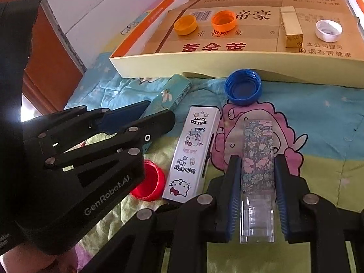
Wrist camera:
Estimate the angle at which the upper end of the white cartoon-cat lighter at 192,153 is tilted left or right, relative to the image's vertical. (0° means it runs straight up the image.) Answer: right by 14 deg
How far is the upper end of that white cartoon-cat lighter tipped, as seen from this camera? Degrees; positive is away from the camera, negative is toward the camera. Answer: 20
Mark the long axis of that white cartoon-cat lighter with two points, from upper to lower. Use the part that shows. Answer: 206,103 and 180,204
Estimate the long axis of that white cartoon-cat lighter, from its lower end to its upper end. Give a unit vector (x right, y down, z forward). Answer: [0.28, -0.88, 0.39]
